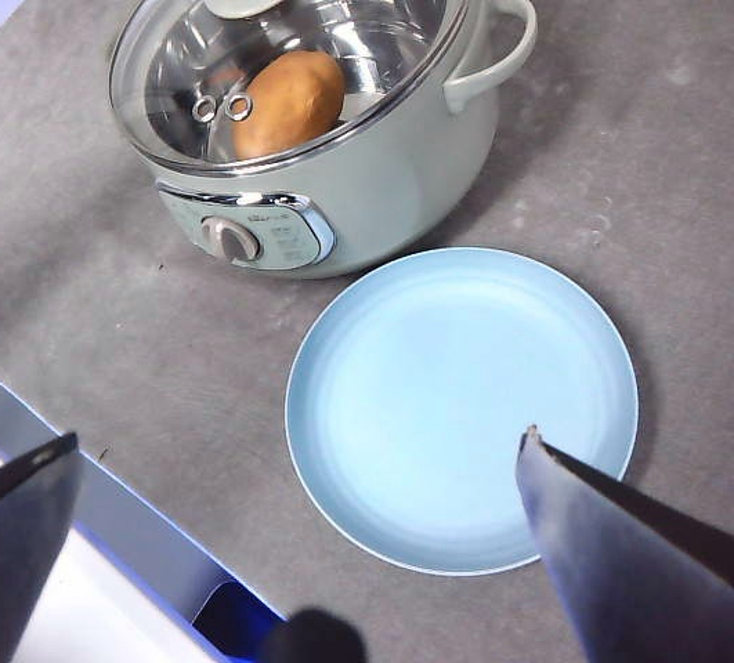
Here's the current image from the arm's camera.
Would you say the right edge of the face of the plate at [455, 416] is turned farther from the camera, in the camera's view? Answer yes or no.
No.
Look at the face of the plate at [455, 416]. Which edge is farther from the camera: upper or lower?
Upper.
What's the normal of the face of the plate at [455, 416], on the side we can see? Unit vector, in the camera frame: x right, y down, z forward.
x=-0.26, y=-0.42, z=-0.87
